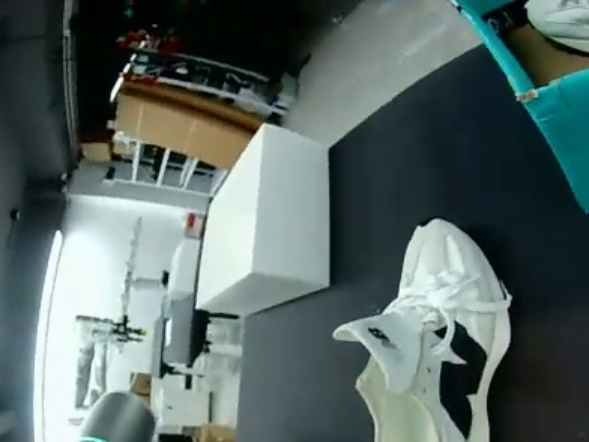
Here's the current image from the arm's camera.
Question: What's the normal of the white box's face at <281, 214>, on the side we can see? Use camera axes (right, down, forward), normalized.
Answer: x=0.52, y=-0.38, z=-0.77

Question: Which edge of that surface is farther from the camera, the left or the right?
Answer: right

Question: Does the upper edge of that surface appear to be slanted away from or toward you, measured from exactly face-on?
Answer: away

